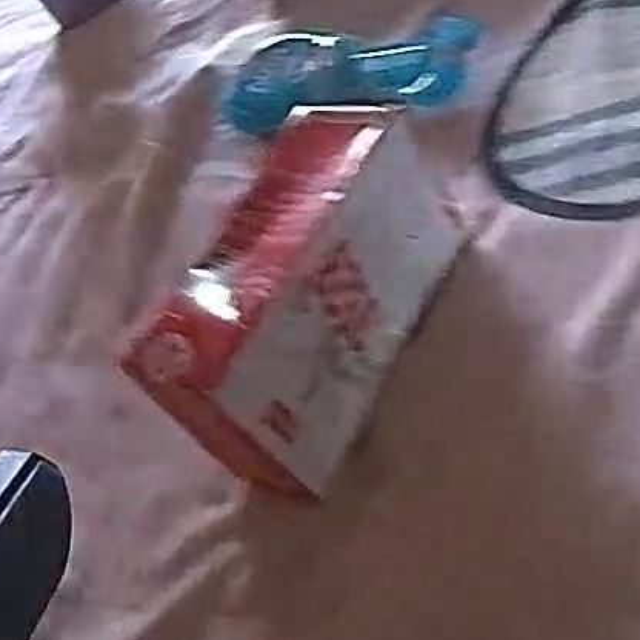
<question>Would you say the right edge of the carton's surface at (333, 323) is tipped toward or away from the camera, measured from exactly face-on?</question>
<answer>away from the camera</answer>
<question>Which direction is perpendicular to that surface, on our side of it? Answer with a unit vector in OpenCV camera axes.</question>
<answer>x=0.67, y=0.12, z=-0.73</answer>
